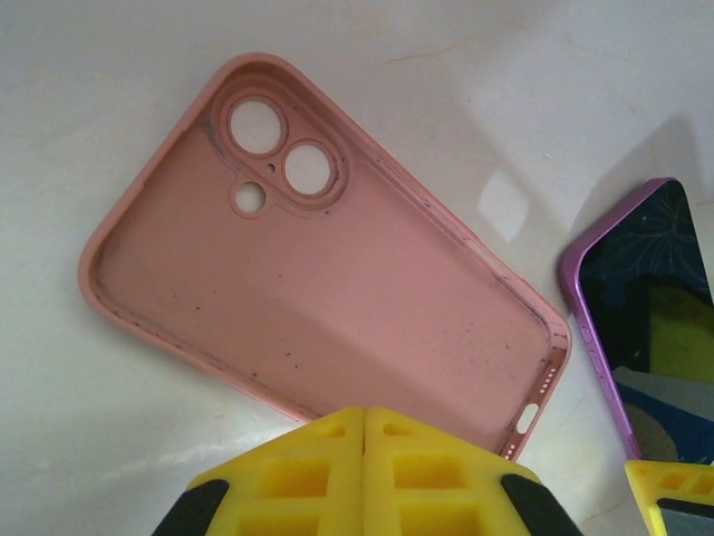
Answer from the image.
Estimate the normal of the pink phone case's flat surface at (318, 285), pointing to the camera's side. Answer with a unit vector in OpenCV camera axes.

(0.42, 0.09, -0.90)

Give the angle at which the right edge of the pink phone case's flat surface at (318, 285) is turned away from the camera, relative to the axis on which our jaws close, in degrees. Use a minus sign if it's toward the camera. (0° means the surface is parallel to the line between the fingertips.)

26

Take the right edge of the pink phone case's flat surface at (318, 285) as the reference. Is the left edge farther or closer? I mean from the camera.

closer

